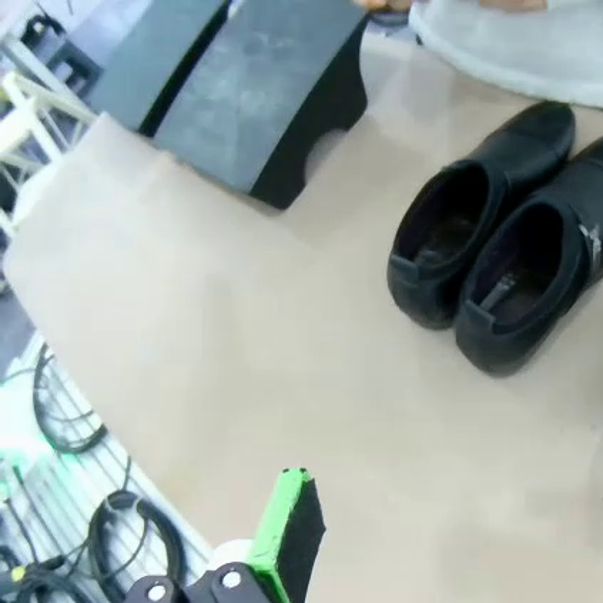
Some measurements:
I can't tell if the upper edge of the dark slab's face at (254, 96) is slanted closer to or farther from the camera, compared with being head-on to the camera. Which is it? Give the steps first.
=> Normal (right, down, forward): [-0.56, -0.15, -0.82]
Result: Farther from the camera
